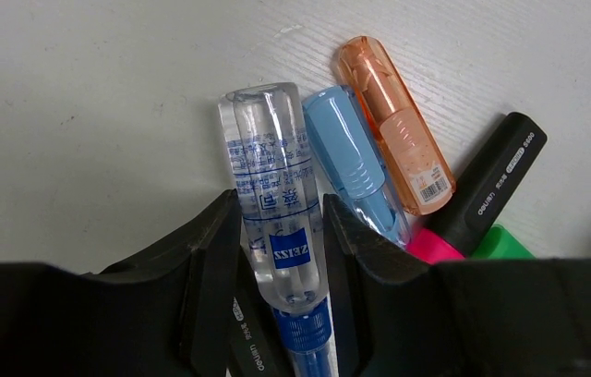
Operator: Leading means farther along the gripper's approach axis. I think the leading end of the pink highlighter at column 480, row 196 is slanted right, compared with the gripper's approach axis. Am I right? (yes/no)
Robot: yes
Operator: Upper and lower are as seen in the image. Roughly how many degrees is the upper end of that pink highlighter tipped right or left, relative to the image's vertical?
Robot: right by 34°
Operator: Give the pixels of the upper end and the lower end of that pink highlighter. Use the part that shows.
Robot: column 532, row 118 and column 431, row 268
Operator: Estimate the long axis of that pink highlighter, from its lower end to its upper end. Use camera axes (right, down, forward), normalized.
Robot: [0.60, -0.80, 0.03]
